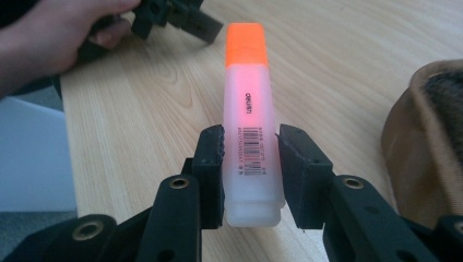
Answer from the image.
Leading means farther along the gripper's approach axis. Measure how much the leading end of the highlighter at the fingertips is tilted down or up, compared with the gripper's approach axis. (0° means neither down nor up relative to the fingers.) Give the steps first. Ends: upper 245,22; lower 253,226
Axis, lower to upper (right, down, forward): [0.00, -0.89, 0.45]
Fingers: [-0.01, -0.31, 0.95]
Result: Up by 45 deg
